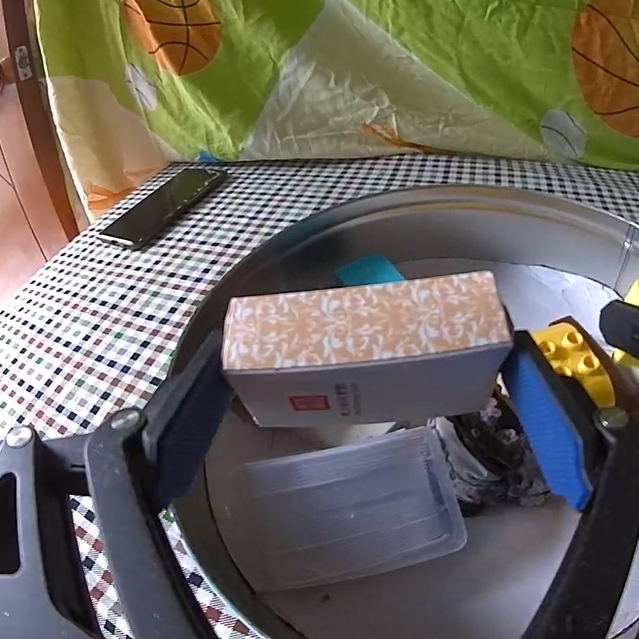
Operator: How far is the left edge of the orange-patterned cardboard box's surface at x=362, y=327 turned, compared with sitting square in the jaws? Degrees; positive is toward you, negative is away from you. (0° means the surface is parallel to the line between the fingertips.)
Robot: -4
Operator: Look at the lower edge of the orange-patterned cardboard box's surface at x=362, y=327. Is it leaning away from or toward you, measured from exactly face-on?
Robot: Toward me
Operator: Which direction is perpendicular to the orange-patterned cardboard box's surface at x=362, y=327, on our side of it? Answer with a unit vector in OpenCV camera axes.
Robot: (-0.15, -0.51, -0.84)
